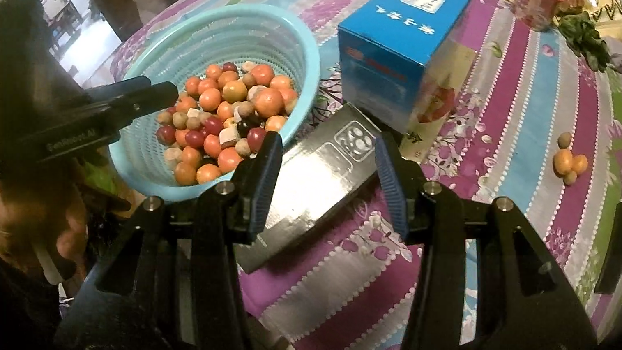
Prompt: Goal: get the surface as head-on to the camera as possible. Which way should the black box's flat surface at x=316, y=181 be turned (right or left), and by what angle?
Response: Turn it right by 1 deg

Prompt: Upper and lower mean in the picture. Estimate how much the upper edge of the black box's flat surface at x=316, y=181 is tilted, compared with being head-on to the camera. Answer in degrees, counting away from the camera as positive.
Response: 12

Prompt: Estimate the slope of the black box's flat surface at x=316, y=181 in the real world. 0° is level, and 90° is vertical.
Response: 9 deg

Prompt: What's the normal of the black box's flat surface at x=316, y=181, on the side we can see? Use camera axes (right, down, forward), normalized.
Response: [-0.04, -0.24, -0.97]

